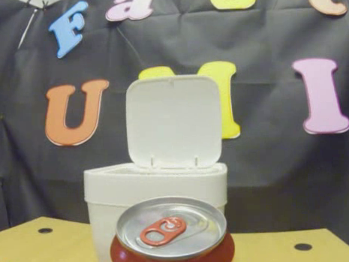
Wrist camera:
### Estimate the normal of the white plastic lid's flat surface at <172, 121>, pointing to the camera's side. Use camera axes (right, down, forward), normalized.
x=-0.22, y=-0.01, z=-0.98

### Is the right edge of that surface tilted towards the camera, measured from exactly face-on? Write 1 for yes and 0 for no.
1

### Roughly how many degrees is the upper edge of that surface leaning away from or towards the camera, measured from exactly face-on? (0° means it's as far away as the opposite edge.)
away from the camera by 3°

